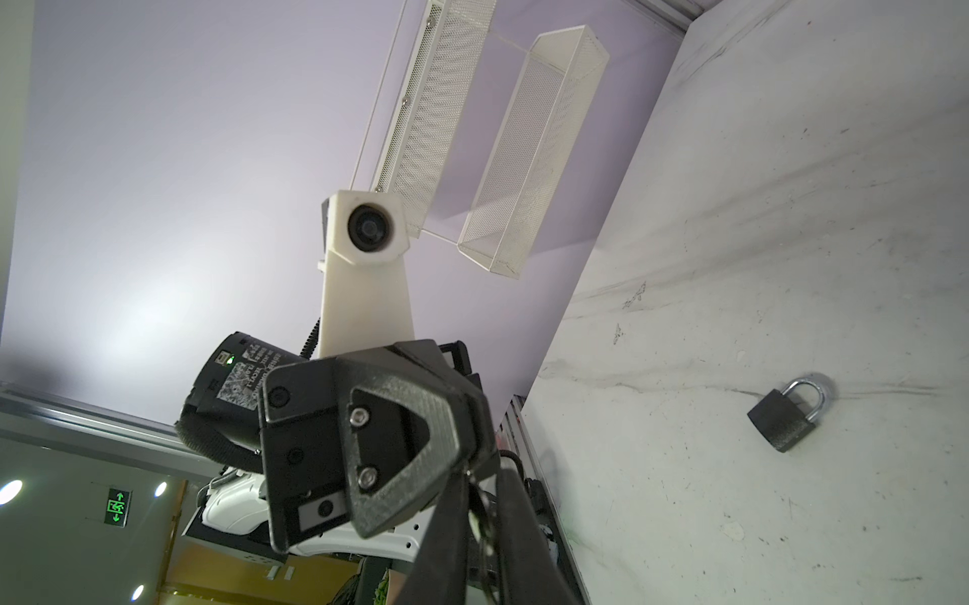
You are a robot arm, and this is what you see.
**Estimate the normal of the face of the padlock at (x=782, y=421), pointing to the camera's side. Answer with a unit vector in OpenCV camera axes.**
(-0.89, -0.34, -0.29)

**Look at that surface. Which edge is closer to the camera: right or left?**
Right

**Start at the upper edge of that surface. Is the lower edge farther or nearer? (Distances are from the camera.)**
Nearer

